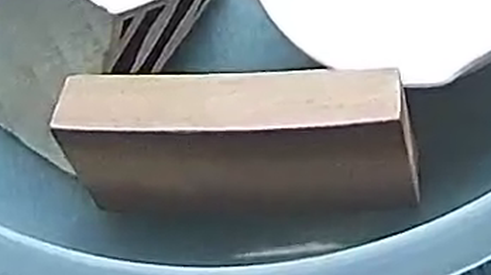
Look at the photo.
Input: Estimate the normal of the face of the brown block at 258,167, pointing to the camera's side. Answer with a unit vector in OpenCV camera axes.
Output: [-0.06, 0.77, -0.64]
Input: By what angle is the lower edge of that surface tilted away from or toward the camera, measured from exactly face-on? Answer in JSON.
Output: {"direction": "away", "degrees": 52}
